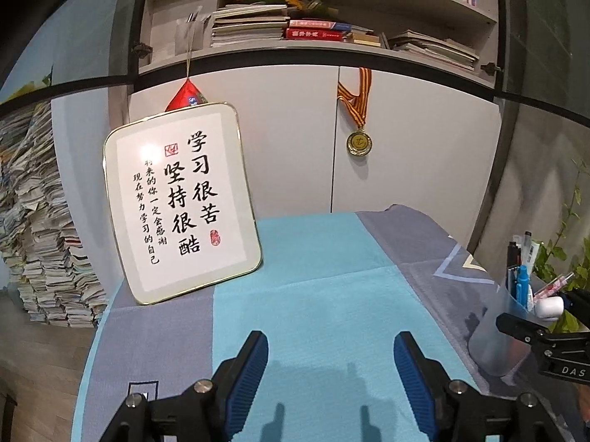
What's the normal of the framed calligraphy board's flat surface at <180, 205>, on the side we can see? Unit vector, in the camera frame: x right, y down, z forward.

x=0.35, y=-0.01, z=-0.94

